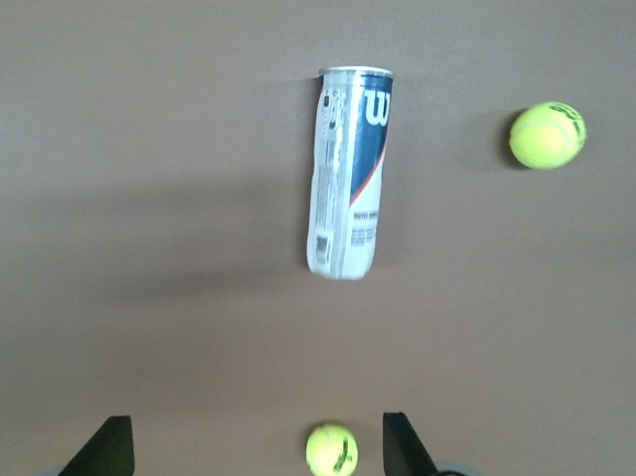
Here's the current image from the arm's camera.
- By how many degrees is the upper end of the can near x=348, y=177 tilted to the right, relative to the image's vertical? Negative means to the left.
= 5
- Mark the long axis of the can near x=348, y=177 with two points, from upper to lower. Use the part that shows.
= x=357, y=66 and x=339, y=279
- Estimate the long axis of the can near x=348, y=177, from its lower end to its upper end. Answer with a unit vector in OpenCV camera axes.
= [0.06, -0.97, -0.24]
